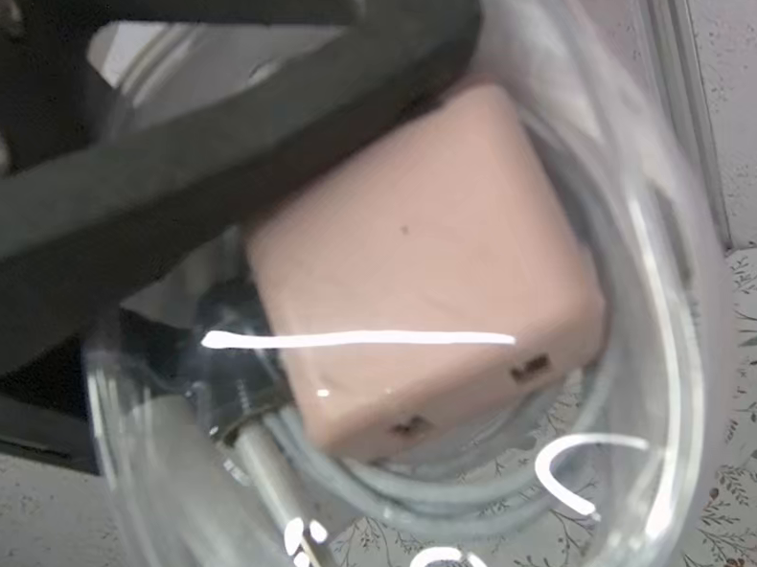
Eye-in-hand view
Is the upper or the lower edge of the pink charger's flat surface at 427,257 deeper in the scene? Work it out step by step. Normal (right, down, forward): (-0.24, -0.30, -0.92)
Result: the upper edge
